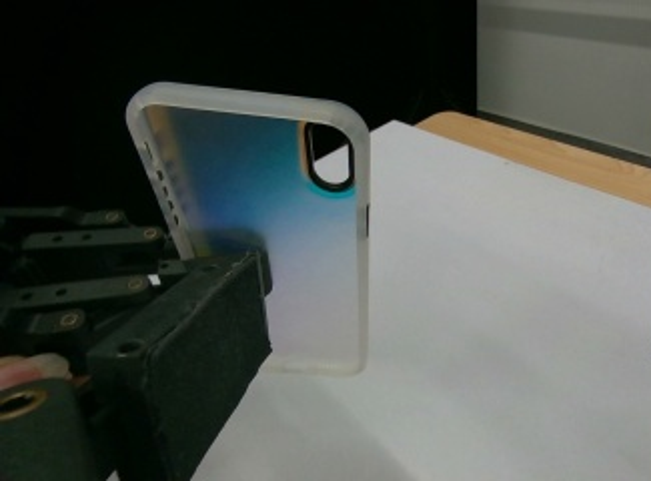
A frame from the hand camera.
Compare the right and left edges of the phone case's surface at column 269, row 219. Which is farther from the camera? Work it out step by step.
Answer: Normal (right, down, forward): [-0.19, 0.66, -0.73]
Result: the left edge
